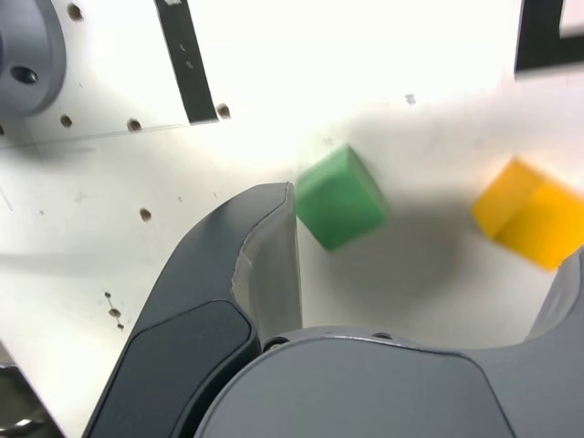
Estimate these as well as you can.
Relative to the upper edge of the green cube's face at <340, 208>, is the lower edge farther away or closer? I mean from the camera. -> farther away
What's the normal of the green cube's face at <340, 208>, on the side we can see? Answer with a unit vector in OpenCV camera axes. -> (-0.15, 0.44, -0.88)
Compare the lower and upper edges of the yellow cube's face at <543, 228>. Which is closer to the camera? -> the upper edge
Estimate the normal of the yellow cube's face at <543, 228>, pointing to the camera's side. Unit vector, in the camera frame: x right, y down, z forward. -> (-0.19, 0.43, -0.88)
